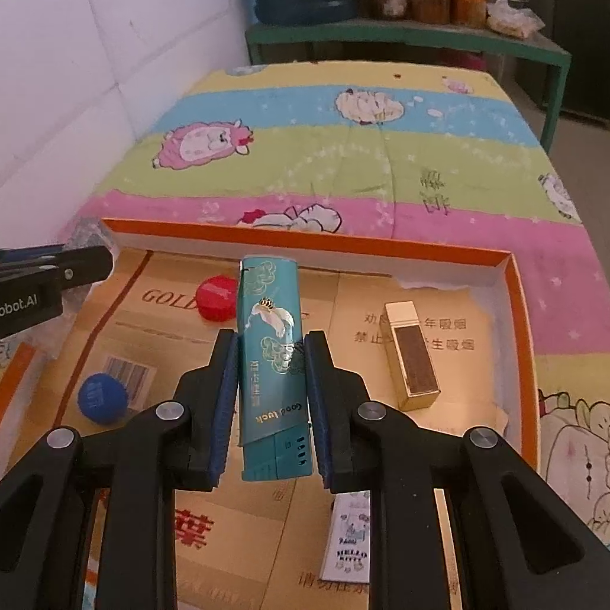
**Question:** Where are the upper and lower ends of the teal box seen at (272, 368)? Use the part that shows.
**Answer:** (266, 255) and (277, 479)

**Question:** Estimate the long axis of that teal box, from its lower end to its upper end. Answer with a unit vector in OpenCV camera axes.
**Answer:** x=-0.09, y=-0.88, z=0.46

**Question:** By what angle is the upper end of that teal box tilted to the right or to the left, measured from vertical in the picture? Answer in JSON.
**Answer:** {"direction": "left", "degrees": 3}

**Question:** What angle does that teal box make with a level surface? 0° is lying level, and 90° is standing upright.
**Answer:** 8 degrees

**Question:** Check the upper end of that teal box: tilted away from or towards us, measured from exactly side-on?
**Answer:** Away

